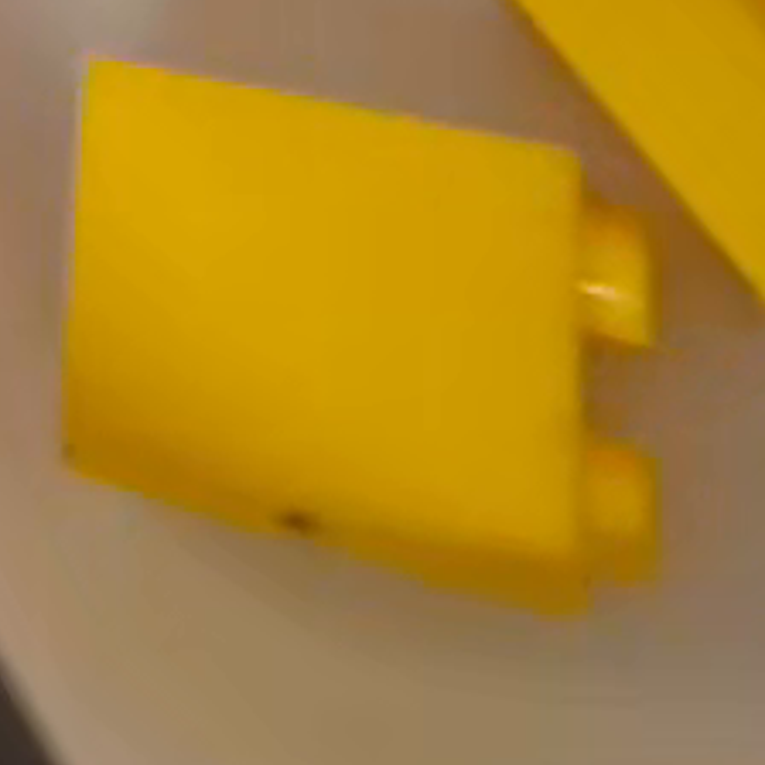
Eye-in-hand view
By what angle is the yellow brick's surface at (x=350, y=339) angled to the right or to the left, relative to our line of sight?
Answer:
7° left.
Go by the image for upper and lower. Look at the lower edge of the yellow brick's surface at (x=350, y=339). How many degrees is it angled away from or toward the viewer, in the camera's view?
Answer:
0°.
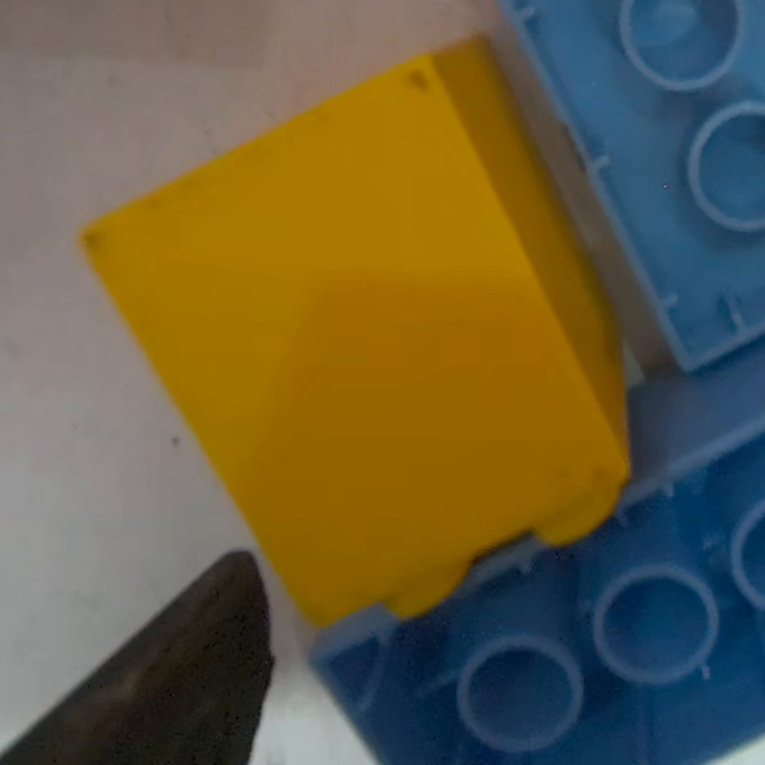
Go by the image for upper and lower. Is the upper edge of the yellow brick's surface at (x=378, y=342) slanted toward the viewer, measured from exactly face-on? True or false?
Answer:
True.
